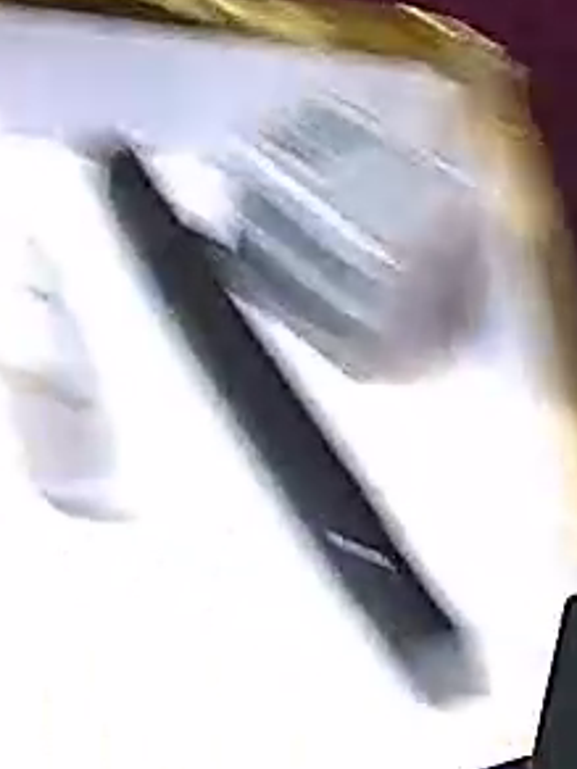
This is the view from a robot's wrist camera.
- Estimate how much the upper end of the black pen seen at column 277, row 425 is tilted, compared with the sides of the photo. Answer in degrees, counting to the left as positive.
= 33
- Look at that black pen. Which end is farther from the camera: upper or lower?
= Upper
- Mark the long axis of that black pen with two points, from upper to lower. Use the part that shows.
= column 103, row 144 and column 463, row 698
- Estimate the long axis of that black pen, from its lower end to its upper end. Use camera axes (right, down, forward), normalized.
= (-0.47, -0.71, 0.52)
